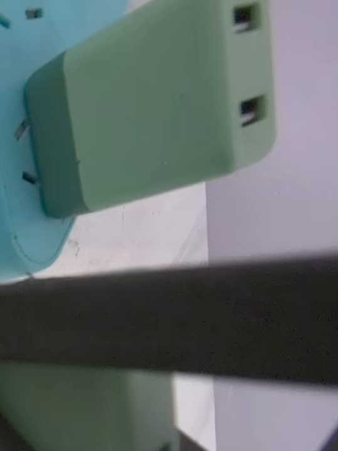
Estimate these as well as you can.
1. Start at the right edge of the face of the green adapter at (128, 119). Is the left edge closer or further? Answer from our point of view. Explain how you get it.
Normal (right, down, forward): (-0.40, 0.20, -0.90)
Result: further
